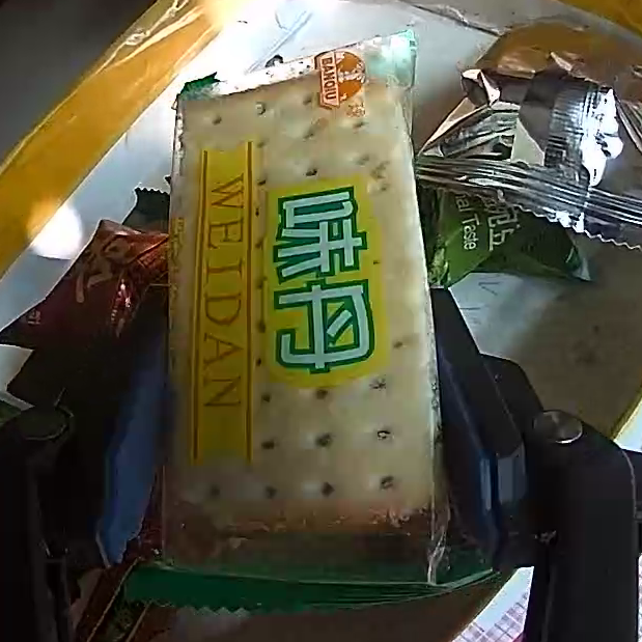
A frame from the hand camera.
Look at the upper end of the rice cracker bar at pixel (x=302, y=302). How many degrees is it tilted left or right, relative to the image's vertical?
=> left by 1 deg
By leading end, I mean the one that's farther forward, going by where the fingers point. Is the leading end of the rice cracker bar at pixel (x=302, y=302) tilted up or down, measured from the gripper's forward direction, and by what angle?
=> up by 43 deg
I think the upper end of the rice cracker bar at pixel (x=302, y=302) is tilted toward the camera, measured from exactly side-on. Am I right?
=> no
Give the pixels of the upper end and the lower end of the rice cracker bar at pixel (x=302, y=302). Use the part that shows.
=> (x=297, y=32) and (x=306, y=569)
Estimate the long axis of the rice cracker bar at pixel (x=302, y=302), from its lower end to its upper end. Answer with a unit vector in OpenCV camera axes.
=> (-0.03, -0.96, 0.27)
